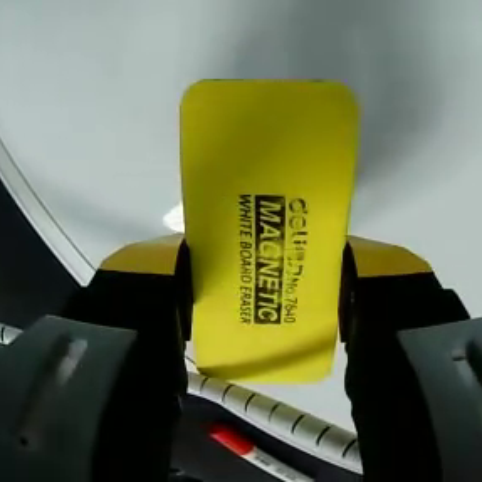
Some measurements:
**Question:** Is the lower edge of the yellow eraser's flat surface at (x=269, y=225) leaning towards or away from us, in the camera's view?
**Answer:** Away from us

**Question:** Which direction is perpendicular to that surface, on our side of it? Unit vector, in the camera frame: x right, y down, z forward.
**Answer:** [-0.08, 0.40, -0.91]

